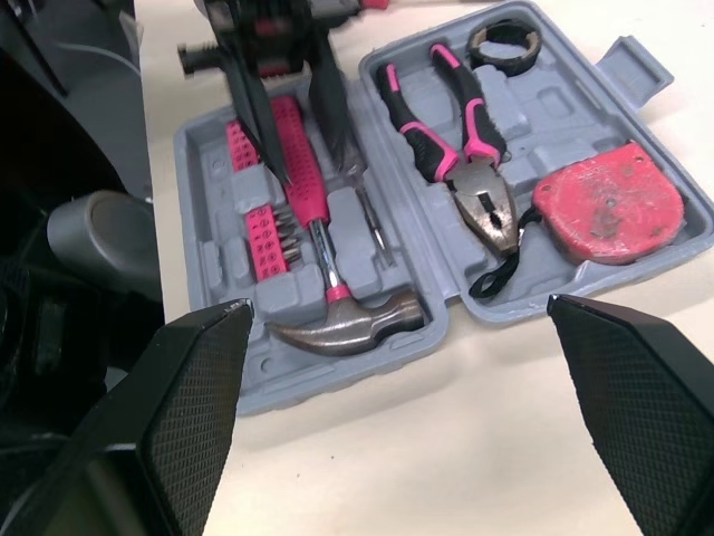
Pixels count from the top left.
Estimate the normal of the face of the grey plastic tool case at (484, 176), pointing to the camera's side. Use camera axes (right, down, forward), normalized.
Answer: (-0.22, -0.50, -0.83)
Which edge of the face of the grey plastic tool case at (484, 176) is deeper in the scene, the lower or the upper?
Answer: the upper edge
